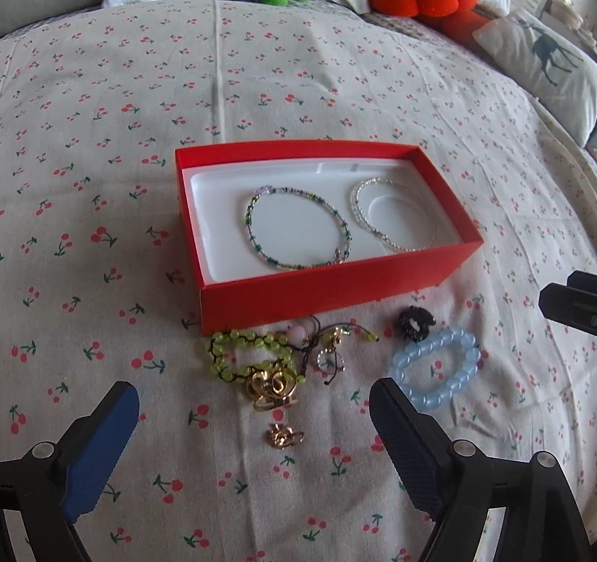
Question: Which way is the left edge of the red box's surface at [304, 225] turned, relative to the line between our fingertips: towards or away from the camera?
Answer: towards

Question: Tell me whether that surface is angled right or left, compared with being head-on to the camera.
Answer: right

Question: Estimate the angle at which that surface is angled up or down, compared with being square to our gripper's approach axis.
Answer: 39° up

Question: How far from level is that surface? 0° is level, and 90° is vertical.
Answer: 3°

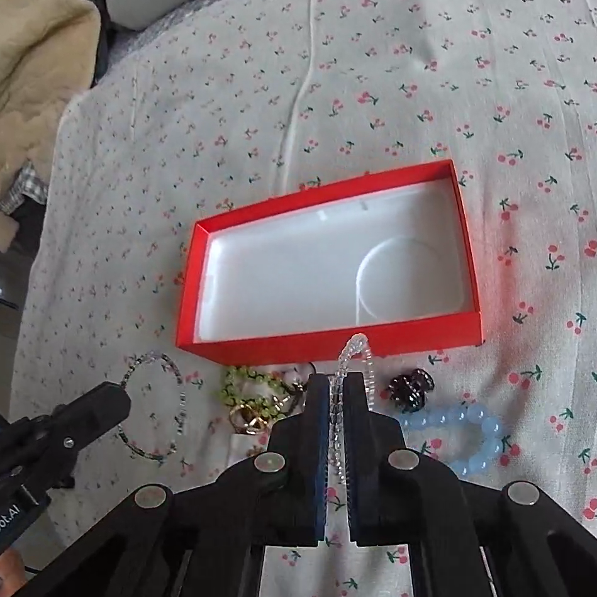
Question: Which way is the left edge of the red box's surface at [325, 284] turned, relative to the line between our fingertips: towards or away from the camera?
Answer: away

